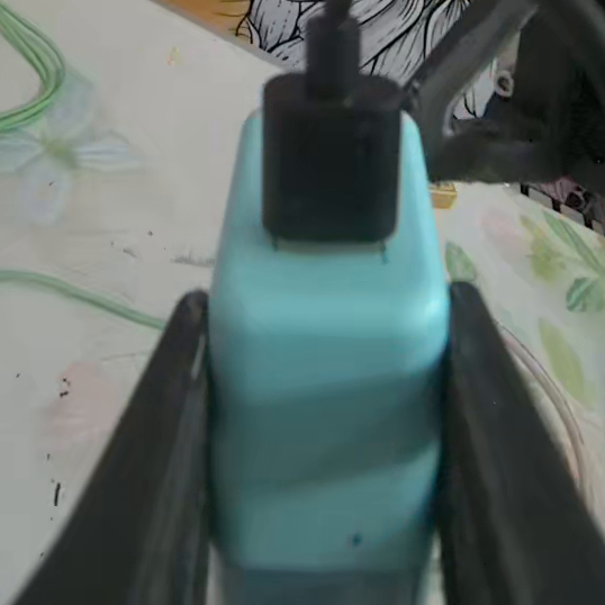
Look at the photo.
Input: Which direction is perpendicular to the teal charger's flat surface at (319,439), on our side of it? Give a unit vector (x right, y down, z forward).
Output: [0.01, 0.59, -0.81]
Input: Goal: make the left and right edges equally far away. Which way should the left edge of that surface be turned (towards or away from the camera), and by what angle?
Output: Turn it 2 deg away from the camera
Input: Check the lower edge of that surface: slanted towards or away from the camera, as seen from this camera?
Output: Away
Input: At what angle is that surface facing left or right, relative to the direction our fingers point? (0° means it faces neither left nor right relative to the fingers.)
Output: 1 deg right
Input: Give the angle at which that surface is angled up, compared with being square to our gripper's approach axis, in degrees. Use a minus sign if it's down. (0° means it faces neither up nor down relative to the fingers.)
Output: 17
